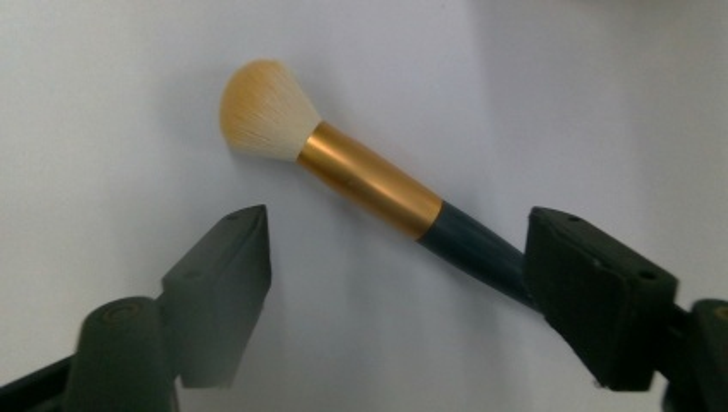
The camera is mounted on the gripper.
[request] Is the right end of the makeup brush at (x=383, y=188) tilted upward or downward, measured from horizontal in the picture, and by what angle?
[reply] 33° downward
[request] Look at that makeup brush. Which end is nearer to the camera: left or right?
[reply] the left end
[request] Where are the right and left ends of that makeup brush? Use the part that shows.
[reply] (x=543, y=292) and (x=226, y=86)
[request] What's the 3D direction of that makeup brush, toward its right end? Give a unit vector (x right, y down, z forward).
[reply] [0.83, 0.53, 0.16]
